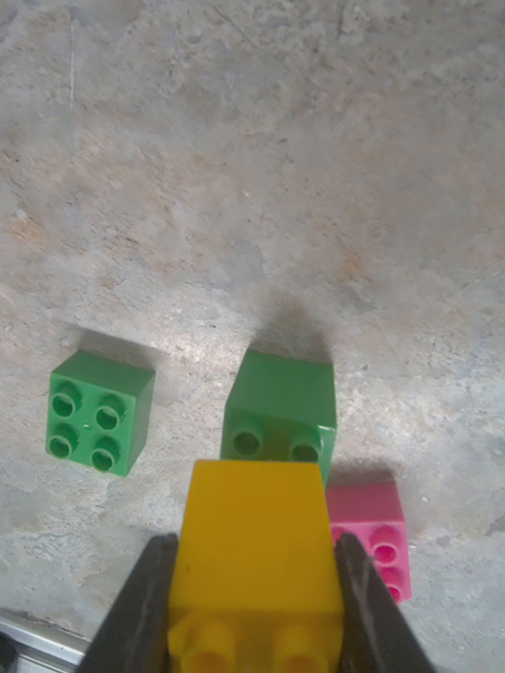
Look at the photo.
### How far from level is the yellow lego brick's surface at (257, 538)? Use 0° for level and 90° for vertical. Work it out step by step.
Normal (right, down, forward): (0.03, -0.90, -0.44)
Up: (-0.16, 0.36, -0.92)
Result: 86 degrees

